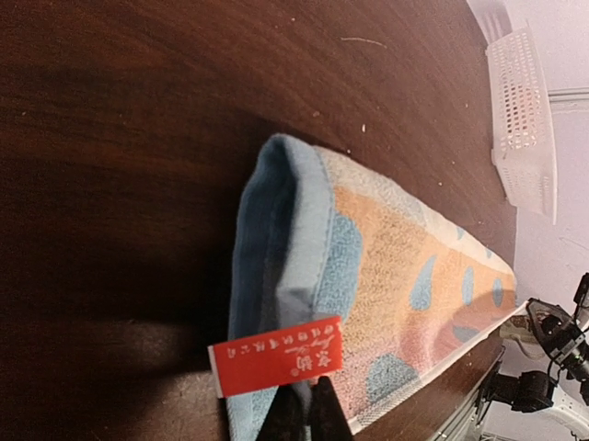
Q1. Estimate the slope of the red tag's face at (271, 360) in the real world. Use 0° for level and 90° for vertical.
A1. 34 degrees

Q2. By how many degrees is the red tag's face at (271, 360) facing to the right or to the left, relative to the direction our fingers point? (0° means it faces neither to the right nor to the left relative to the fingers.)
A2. 16 degrees right

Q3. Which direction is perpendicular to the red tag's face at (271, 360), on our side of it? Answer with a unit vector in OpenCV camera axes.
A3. (0.19, -0.21, -0.96)

